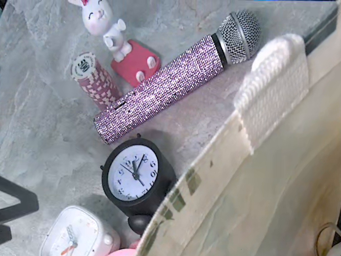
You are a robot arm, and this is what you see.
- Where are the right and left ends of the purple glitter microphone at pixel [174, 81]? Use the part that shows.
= [258, 23] and [99, 134]
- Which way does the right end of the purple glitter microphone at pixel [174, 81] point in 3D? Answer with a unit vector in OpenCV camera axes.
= [0.86, -0.49, -0.10]
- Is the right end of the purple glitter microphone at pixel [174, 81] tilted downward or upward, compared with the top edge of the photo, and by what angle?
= Up by 35°.
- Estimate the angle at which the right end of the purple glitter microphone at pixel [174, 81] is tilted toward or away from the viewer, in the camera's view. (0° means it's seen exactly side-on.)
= Toward by 3°.
